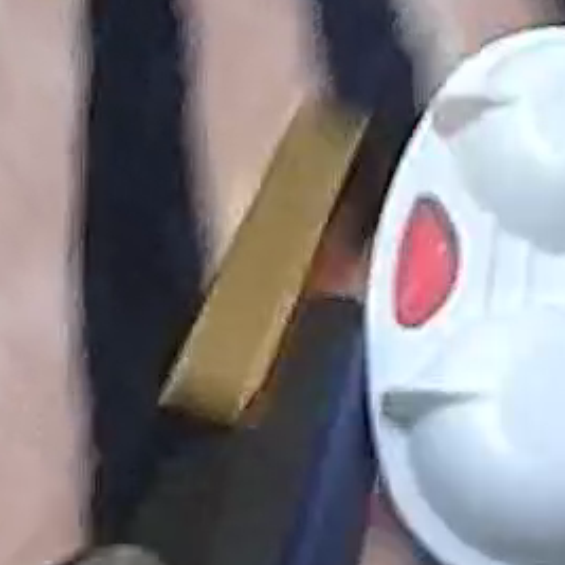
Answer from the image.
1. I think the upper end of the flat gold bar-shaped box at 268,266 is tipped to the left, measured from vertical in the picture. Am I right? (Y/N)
N
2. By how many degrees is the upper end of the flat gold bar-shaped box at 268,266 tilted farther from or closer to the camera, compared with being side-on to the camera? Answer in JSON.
{"direction": "farther", "degrees": 39}
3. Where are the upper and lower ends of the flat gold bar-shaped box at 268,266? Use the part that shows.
338,105 and 201,426
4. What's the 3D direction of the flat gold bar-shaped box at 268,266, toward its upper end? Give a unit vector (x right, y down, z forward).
x=0.31, y=-0.73, z=0.61
